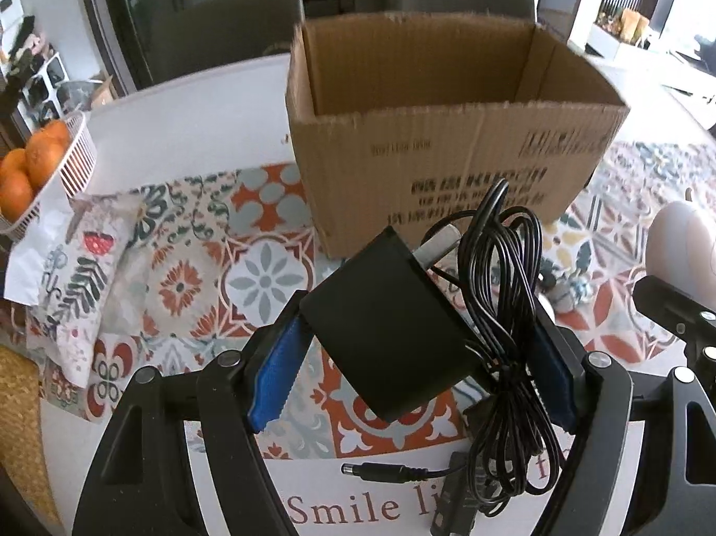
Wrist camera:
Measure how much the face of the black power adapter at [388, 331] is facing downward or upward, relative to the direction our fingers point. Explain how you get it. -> Normal (right, down, forward): x=-0.28, y=-0.11, z=-0.95
Fingers: x=0.15, y=-0.42, z=0.89
Result: Upward by 31°
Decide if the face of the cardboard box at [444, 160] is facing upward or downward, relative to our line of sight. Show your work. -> Normal (right, down, forward): x=0.11, y=0.90, z=-0.43
Result: Downward
